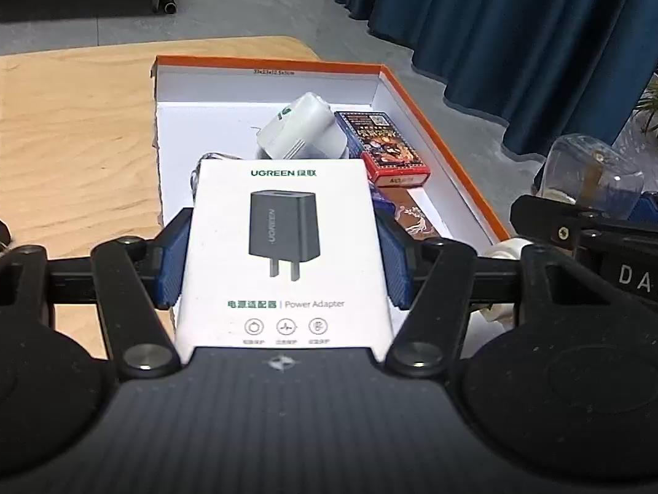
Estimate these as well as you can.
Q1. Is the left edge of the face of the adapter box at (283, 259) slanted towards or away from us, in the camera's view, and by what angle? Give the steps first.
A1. Normal (right, down, forward): (0.09, -0.66, -0.74)
Result: Towards by 2 deg

